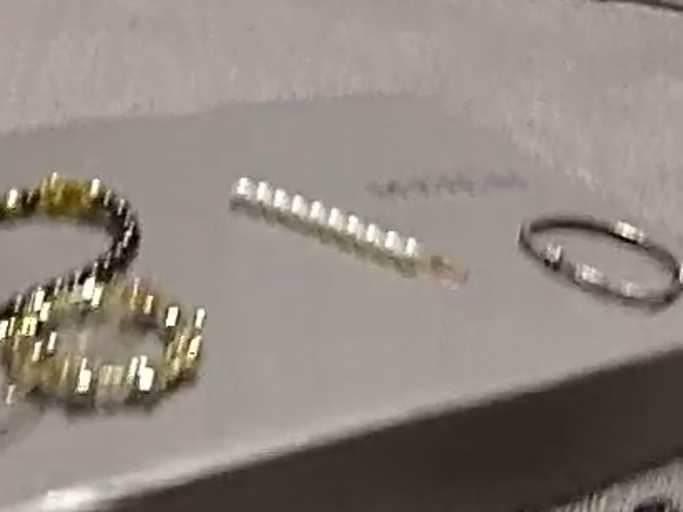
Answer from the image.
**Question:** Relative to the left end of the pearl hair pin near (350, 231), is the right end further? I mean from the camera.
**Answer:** no

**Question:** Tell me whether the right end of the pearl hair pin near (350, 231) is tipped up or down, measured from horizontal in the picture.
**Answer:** down

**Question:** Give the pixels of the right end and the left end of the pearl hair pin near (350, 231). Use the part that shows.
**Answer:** (465, 278) and (233, 189)

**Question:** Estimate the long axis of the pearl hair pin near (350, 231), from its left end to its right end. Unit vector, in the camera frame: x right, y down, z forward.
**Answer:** (0.87, 0.34, -0.35)

